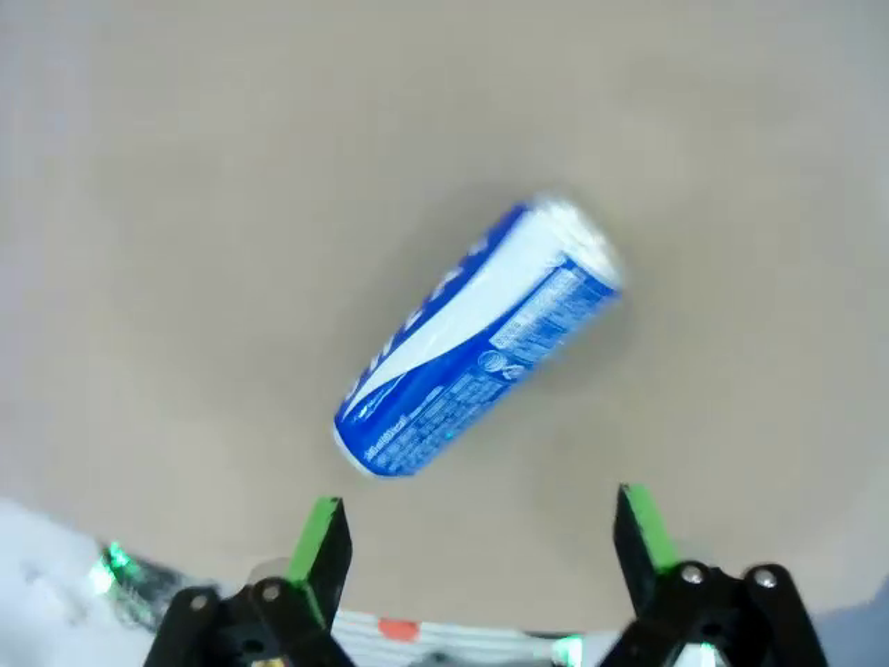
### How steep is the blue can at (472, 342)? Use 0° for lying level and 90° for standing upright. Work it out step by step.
Ends: upper (591, 221); lower (353, 462)
Axis, lower to upper (right, down, forward): [0.62, -0.66, -0.43]
Up: [-0.25, 0.38, -0.89]
Result: 1 degree.

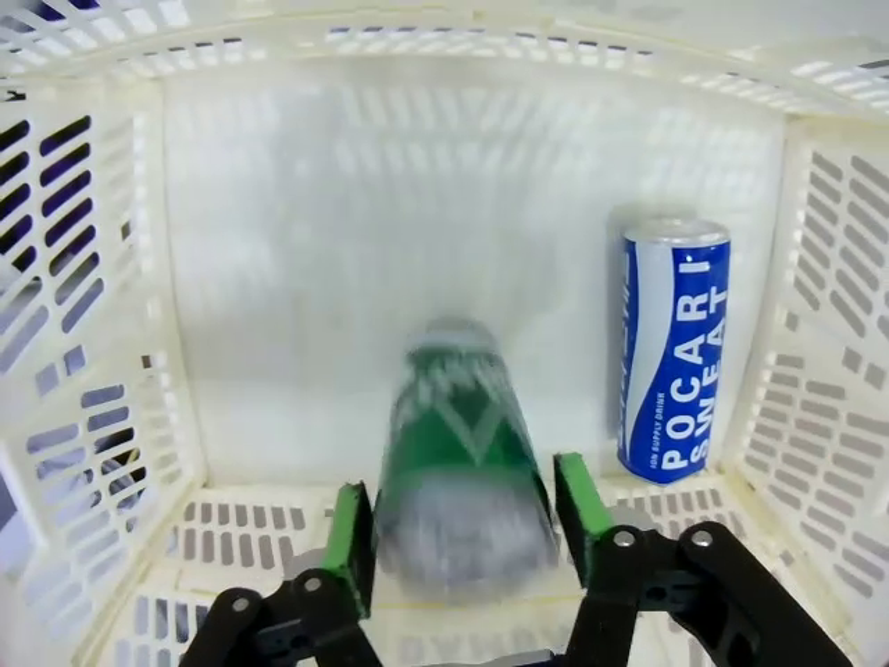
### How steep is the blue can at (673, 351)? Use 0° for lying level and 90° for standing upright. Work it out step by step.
Ends: upper (675, 219); lower (661, 483)
Axis, lower to upper (right, down, forward): [-0.15, -0.91, -0.39]
Up: [0.08, 0.37, -0.93]
Result: 1 degree.

